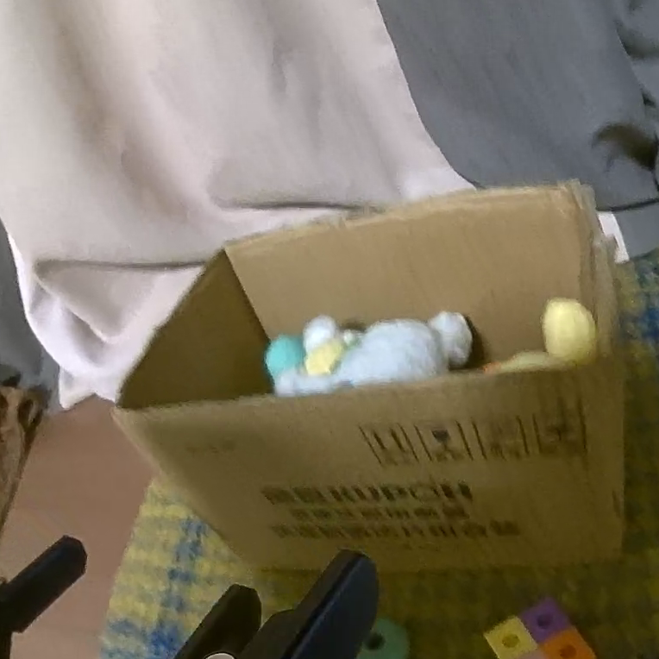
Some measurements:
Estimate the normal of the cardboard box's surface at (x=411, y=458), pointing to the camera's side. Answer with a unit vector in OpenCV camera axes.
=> [-0.28, 0.65, -0.71]
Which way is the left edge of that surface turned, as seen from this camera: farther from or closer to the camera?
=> farther from the camera
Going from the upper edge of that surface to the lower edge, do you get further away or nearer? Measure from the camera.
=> further away
